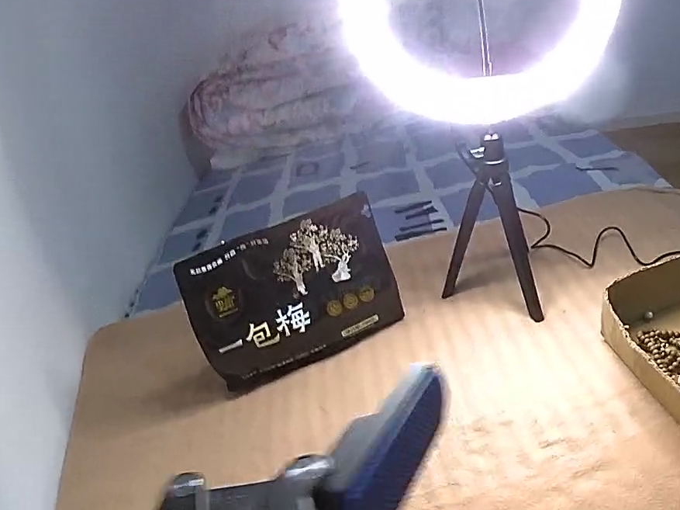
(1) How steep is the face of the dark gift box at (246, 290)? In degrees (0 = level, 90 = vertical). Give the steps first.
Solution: Normal (right, down, forward): (0.13, 0.04, -0.99)
Up: (-0.26, -0.84, -0.48)
Result: 66 deg
